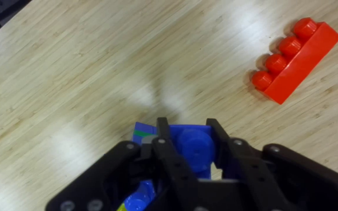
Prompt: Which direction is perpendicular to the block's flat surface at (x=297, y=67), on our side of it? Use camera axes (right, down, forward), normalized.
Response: (0.03, 0.27, -0.96)

